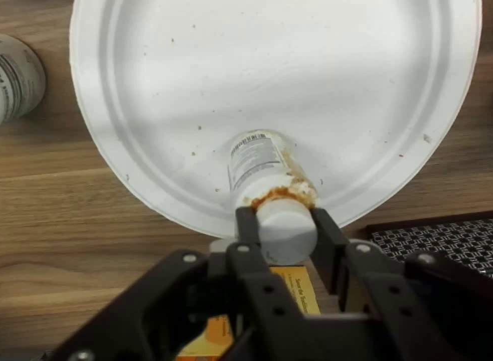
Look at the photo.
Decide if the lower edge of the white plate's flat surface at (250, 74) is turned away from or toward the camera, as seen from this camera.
away
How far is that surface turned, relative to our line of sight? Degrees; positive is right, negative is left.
4
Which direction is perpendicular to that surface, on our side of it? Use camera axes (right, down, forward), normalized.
x=0.05, y=0.44, z=-0.90
